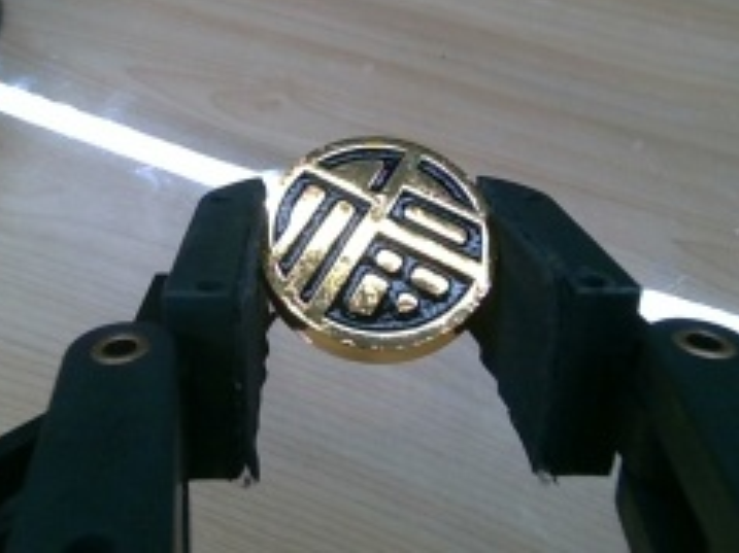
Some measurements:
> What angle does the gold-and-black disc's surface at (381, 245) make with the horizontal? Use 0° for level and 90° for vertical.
5 degrees
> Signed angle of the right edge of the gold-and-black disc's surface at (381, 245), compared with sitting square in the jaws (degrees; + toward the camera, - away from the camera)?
3
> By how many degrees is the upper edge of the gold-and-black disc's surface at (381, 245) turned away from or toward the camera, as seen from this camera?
26 degrees away from the camera
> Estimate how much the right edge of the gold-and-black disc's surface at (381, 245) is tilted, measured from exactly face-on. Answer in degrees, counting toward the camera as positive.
-3
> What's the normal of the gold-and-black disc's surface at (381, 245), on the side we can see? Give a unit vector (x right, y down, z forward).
[0.03, -0.39, -0.92]
